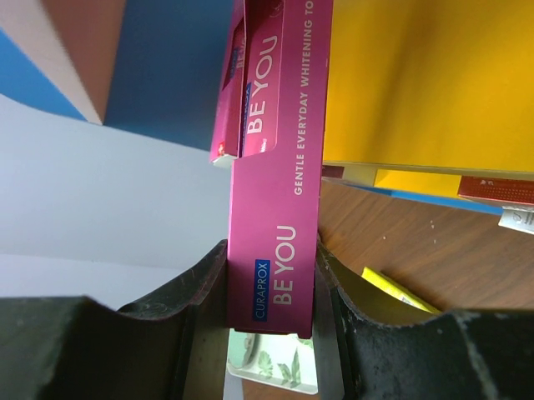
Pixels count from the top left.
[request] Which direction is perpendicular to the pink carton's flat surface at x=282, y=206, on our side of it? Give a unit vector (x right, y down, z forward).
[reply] (-0.09, -0.02, -1.00)
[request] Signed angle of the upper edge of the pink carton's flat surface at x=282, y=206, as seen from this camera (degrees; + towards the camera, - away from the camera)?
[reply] 0
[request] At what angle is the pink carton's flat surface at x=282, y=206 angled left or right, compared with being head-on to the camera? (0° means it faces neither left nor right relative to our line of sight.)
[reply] Left by 2°.
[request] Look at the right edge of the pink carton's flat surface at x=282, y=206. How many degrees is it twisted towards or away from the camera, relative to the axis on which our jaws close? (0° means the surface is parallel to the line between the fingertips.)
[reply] Towards the camera by 4°.
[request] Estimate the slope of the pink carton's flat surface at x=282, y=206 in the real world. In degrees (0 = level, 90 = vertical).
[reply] 60°.
